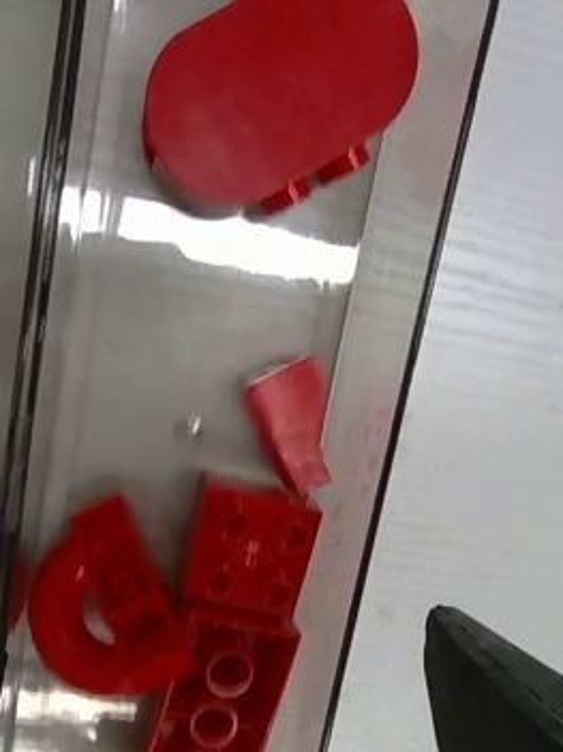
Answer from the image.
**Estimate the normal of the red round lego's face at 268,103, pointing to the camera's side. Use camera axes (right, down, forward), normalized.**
[0.15, 0.12, -0.98]

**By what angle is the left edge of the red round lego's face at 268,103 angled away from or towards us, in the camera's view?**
8° towards us.

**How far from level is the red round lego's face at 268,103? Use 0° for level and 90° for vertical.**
2°.

